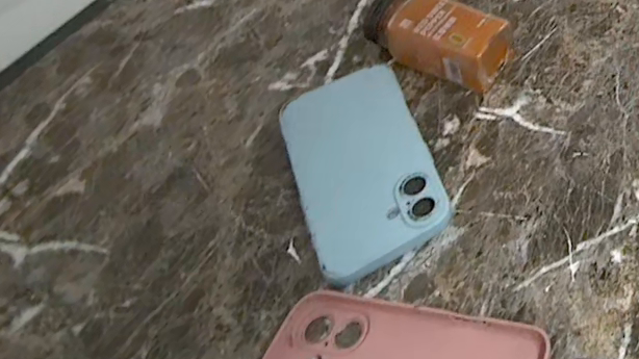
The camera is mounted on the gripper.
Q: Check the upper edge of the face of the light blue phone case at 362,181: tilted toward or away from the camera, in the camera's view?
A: Away
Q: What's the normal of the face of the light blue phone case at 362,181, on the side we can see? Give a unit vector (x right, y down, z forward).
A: x=-0.27, y=-0.58, z=-0.76
